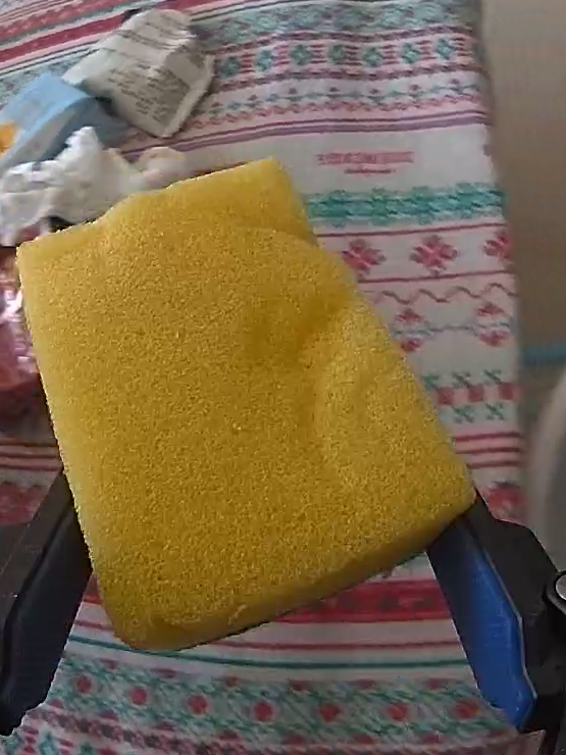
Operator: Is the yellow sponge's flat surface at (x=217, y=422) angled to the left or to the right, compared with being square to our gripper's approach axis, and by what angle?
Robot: 4 deg to the right
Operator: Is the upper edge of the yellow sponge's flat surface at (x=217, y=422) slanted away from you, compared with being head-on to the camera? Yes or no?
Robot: Yes
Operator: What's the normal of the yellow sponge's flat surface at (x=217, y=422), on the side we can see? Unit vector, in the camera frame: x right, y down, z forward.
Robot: (0.08, -0.31, -0.95)
